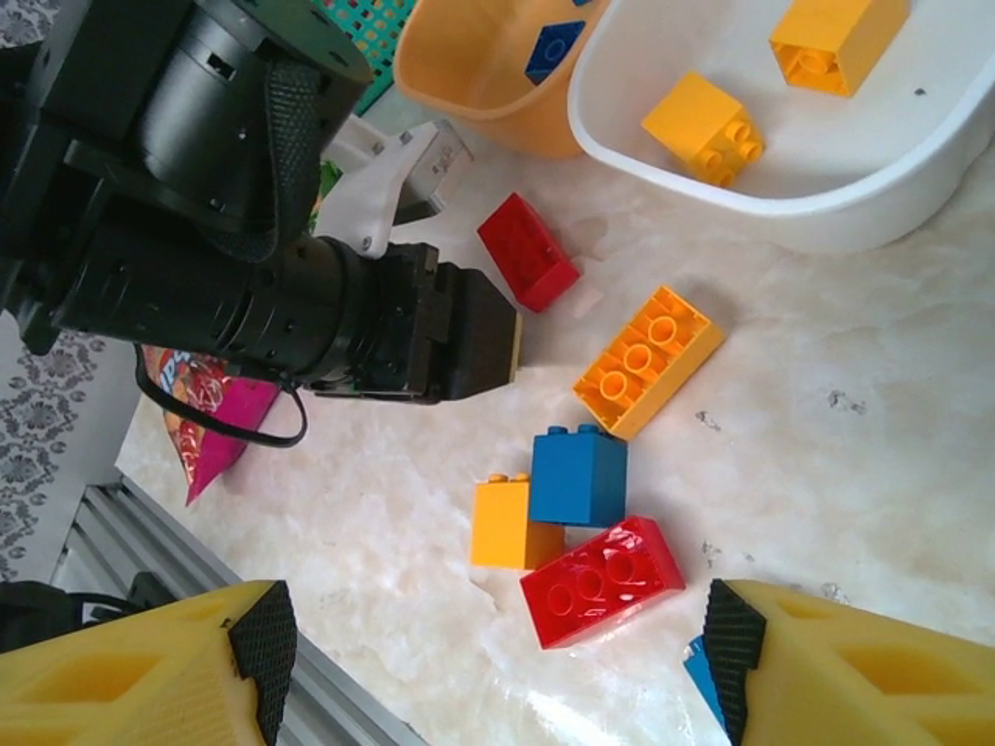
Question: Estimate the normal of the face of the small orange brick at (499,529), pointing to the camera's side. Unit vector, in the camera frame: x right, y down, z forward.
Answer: (-0.63, -0.27, -0.73)

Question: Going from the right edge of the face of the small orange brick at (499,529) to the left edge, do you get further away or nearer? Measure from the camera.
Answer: further away

